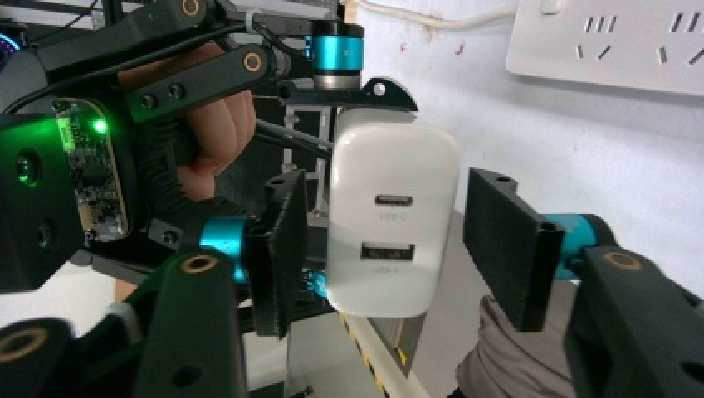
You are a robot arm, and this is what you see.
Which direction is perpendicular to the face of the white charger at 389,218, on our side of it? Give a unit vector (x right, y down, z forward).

[-0.03, 0.46, -0.89]

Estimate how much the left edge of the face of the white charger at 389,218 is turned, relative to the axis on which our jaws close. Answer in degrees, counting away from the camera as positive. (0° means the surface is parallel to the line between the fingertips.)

2

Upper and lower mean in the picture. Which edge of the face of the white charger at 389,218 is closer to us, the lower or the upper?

The upper edge

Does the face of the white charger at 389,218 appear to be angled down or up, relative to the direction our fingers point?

Down

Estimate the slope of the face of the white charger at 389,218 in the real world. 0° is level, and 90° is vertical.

63°

